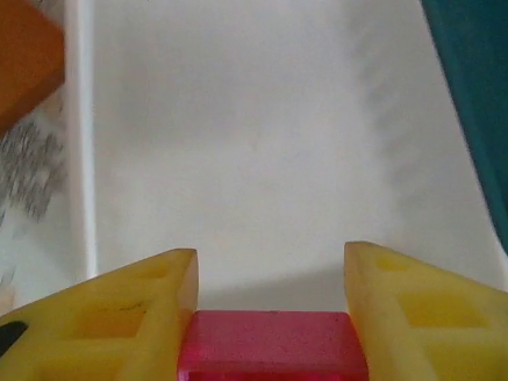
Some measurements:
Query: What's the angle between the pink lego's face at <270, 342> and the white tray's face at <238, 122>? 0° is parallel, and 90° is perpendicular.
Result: 56°
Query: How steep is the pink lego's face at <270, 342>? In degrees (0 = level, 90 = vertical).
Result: 55°
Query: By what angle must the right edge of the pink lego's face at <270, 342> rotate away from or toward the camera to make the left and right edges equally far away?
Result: turn it toward the camera by 3°
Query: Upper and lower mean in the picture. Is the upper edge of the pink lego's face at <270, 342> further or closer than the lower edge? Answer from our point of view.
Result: further
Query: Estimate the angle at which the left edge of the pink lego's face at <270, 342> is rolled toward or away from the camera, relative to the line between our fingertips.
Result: toward the camera by 3°
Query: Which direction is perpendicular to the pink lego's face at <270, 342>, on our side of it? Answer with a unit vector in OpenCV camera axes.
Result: (0.02, -0.91, -0.42)
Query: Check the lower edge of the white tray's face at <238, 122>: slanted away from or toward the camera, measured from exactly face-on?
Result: toward the camera
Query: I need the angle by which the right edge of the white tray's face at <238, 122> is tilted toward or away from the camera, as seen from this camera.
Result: away from the camera by 9°
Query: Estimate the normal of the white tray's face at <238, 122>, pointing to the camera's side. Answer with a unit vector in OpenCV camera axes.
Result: (0.19, -0.17, -0.97)
